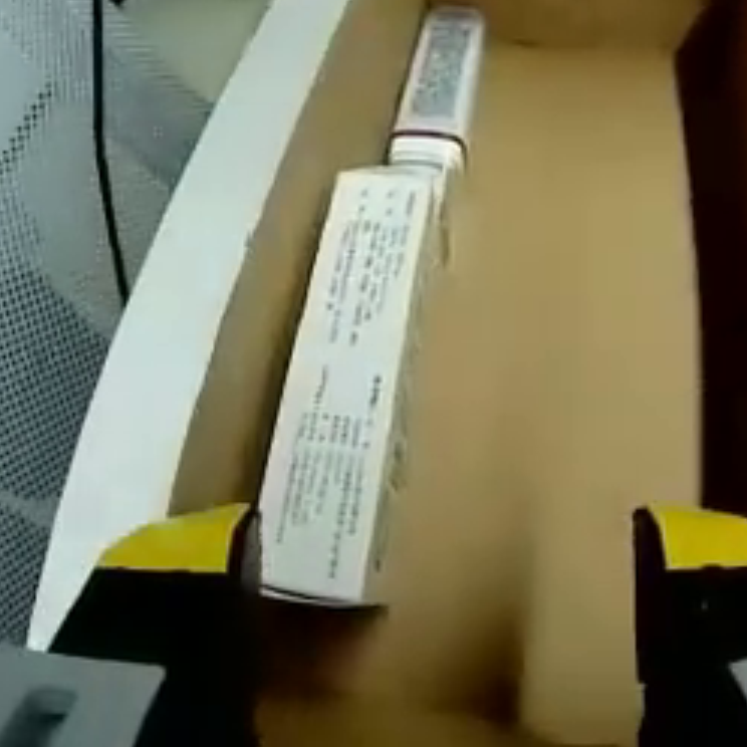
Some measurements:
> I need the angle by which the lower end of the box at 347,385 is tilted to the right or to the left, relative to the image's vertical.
12° left
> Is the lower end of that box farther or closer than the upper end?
closer
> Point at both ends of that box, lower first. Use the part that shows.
305,601 and 395,168
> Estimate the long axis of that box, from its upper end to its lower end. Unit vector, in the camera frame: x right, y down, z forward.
x=-0.18, y=0.93, z=-0.32
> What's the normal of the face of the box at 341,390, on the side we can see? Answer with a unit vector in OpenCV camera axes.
x=-0.15, y=-0.35, z=-0.92
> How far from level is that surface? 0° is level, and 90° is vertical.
3°
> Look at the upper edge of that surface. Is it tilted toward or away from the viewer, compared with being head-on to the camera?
away
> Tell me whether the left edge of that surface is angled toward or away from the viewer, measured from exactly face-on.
away
